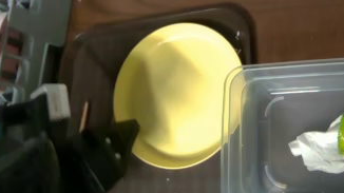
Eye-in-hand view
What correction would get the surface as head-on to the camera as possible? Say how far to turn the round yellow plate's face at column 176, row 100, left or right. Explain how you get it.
Normal (right, down, forward): x=-0.47, y=-0.15, z=-0.87
Result: turn it right by 28°
